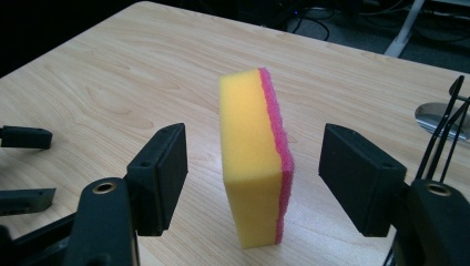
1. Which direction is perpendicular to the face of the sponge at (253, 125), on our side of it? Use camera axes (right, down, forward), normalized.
[-0.16, -0.64, -0.76]
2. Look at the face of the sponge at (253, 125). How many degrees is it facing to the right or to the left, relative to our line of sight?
Left by 8 degrees.
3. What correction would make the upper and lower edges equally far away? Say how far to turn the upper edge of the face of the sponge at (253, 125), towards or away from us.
Turn it towards us by 41 degrees.
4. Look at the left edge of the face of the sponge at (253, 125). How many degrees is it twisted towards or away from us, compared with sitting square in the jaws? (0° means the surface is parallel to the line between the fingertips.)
Away by 9 degrees.
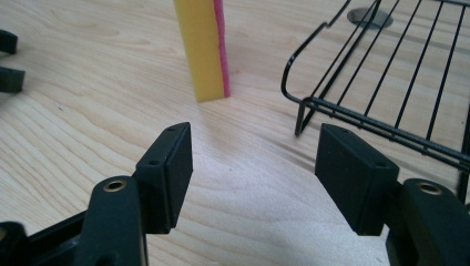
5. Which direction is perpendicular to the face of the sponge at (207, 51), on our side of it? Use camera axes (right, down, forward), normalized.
[0.17, 0.80, -0.58]
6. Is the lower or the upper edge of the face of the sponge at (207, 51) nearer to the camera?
Upper.
